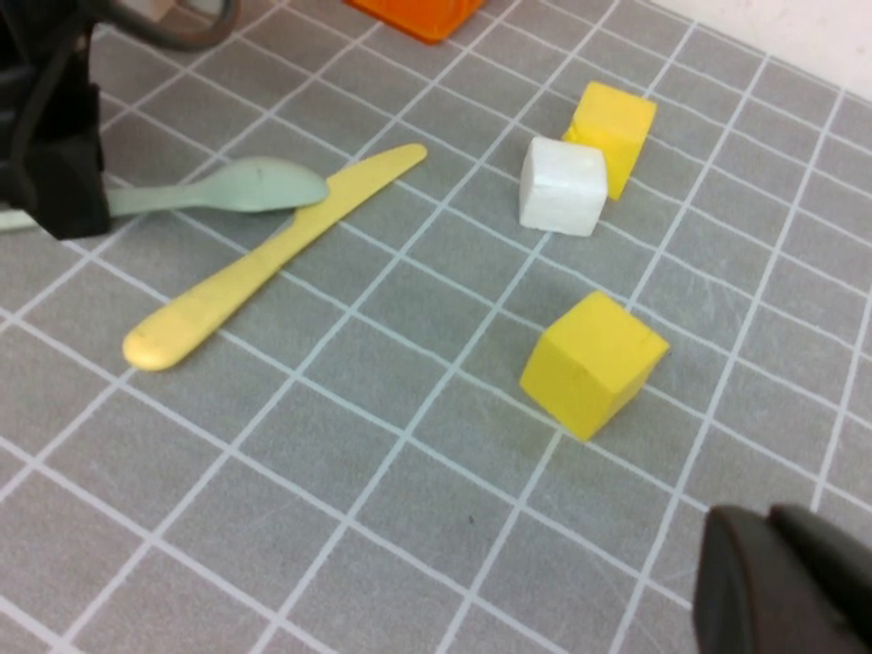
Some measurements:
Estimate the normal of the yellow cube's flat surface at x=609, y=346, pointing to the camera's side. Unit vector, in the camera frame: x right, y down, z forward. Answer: x=0.16, y=-0.58, z=-0.80
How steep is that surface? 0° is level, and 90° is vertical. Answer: 2°
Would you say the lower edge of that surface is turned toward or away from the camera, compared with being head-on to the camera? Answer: Toward
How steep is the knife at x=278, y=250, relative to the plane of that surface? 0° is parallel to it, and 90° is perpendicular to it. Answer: 5°
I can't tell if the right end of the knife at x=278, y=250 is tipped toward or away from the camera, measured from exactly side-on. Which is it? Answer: Away
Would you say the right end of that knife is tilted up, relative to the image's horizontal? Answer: Yep
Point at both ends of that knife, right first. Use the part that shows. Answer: x=416, y=137 and x=133, y=367
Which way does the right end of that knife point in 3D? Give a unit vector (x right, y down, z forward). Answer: x=0.52, y=-0.58, z=0.63
